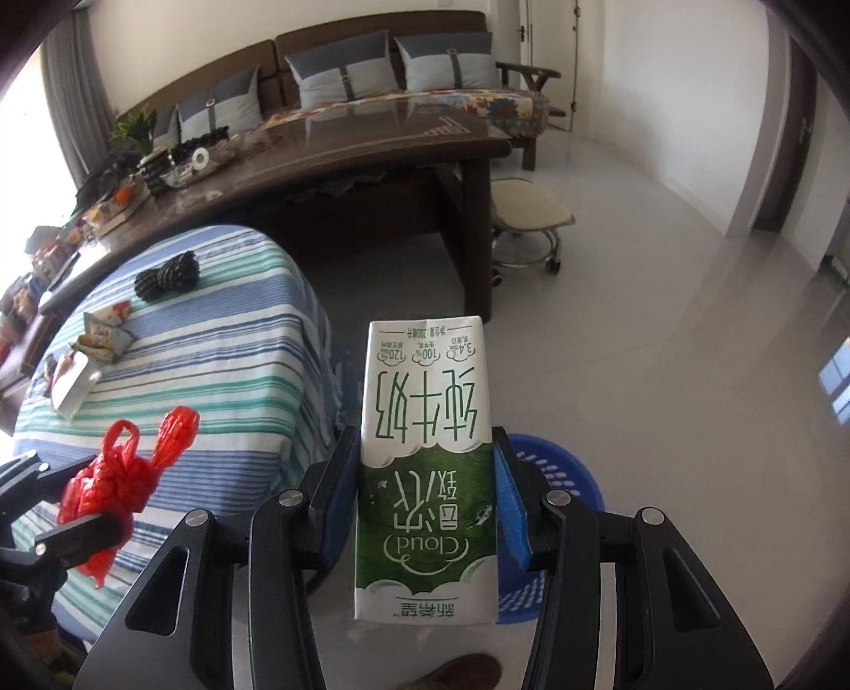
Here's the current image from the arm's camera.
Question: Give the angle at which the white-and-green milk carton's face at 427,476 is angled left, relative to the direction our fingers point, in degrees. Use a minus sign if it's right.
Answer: 6

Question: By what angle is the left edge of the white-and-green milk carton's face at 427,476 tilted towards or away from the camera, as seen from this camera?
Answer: Away from the camera by 3 degrees.

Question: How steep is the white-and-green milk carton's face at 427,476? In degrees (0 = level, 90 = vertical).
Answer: 7 degrees.

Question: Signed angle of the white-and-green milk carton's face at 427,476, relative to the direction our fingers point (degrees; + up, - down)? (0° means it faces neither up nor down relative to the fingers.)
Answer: 45

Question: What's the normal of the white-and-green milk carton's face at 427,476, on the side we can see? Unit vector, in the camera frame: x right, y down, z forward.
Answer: (-0.06, -0.51, -0.86)

